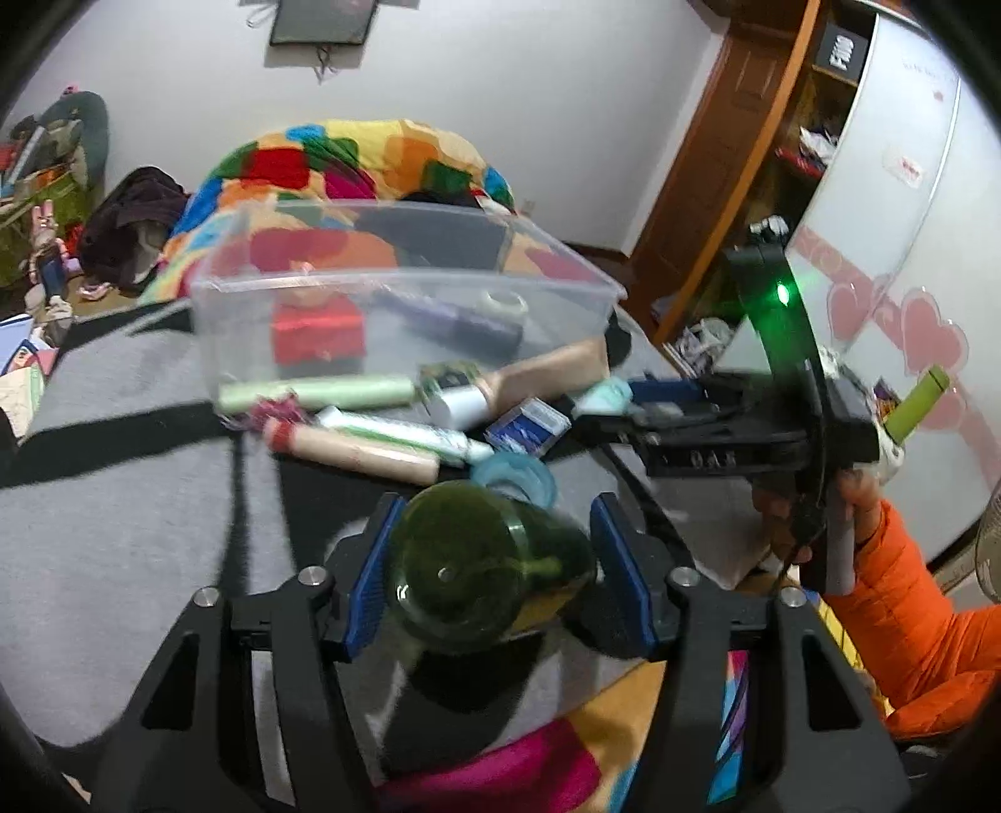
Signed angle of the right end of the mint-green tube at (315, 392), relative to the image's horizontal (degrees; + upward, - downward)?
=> 0
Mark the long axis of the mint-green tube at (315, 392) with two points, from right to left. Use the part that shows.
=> (415, 392) and (217, 391)
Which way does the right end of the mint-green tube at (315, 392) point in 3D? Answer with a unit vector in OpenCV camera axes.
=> [0.86, 0.00, 0.51]
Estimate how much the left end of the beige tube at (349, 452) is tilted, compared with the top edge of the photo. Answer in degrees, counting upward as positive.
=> 14
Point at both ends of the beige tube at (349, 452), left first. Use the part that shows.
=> (263, 430) and (438, 472)
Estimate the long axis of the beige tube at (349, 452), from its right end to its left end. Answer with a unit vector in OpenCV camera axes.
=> [-0.97, -0.21, -0.14]
